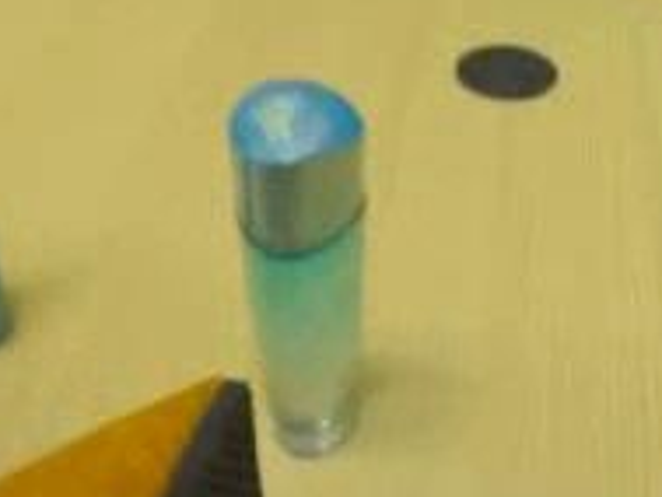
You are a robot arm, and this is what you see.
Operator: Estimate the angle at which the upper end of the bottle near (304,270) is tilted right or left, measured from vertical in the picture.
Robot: 4 deg left
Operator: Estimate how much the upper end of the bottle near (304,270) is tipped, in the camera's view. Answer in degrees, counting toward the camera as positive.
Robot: 50
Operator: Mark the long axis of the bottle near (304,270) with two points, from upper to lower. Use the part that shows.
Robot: (294,81) and (319,456)
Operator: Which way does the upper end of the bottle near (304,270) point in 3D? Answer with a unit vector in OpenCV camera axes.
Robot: (-0.01, -0.69, -0.72)
